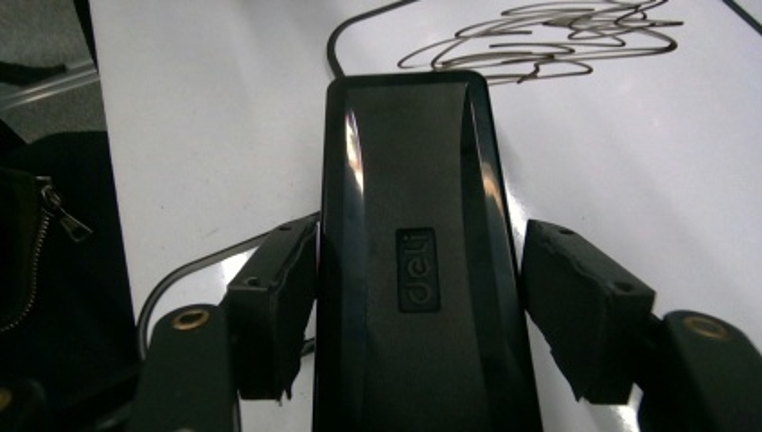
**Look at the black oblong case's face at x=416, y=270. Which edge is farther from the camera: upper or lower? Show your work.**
Normal (right, down, forward): (-0.07, -0.41, -0.91)
Result: Upper

